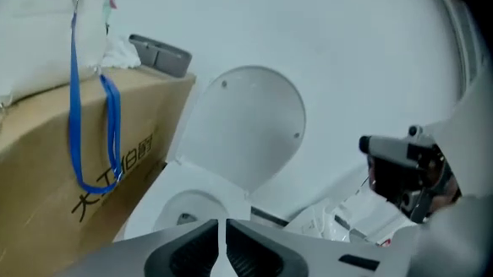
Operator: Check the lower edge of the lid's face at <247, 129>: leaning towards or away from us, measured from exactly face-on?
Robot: away
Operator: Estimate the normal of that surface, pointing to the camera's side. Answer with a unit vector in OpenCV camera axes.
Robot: (0.07, 0.33, -0.94)
